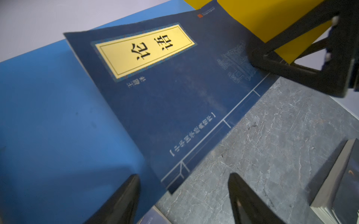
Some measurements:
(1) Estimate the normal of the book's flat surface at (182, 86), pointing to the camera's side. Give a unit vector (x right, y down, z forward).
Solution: x=0.23, y=-0.33, z=-0.91
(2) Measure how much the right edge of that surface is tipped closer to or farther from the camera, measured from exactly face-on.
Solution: 17 degrees farther from the camera
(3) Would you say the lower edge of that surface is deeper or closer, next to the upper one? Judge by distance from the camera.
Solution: closer
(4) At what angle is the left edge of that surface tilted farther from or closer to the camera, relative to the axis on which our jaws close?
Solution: 14 degrees closer to the camera
